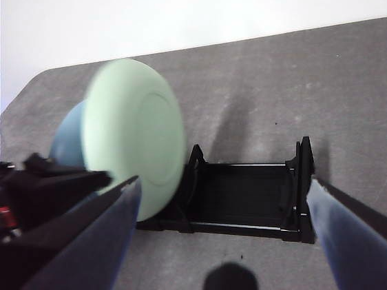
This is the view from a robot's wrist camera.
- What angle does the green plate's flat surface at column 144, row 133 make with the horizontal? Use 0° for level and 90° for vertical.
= 86°
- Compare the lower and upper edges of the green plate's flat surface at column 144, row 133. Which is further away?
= the upper edge
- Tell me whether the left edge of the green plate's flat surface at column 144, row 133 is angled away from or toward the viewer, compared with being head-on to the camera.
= toward the viewer
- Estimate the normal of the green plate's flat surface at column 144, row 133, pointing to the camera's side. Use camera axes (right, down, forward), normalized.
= (0.88, -0.08, -0.48)
